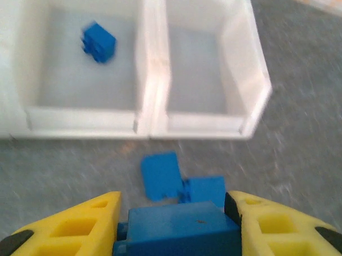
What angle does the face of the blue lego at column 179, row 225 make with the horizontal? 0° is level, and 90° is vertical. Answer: 69 degrees
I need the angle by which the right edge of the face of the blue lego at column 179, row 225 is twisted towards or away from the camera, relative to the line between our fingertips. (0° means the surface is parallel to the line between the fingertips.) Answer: 1 degree towards
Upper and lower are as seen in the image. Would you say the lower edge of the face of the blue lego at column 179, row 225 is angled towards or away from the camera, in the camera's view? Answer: Towards
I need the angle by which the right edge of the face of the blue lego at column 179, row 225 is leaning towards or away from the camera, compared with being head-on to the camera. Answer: 4 degrees towards
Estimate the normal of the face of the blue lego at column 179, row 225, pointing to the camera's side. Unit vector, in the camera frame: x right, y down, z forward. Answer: [-0.04, -0.99, -0.09]
